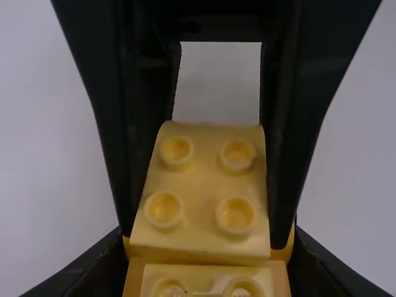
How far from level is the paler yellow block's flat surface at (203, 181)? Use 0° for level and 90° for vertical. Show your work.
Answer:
Normal (right, down, forward): x=-0.04, y=-0.52, z=-0.85
Up: x=-0.03, y=-0.59, z=-0.81
Result: 5 degrees
